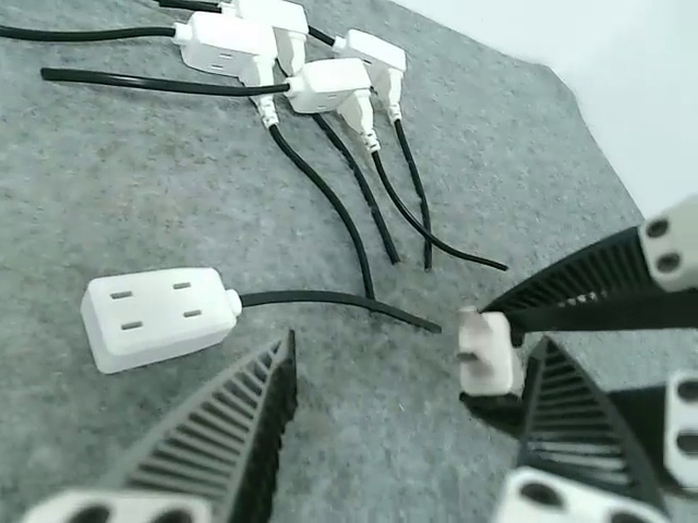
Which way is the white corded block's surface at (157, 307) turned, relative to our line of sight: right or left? right
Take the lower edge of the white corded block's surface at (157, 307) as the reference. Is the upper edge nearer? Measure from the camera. no
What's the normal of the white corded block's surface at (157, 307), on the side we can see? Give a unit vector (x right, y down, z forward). x=0.53, y=-0.49, z=-0.69
